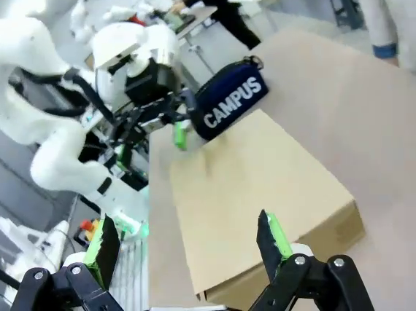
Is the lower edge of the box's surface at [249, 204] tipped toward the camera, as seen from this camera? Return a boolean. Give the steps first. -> Normal (right, down, forward): x=-0.52, y=-0.67, z=-0.53
Result: true
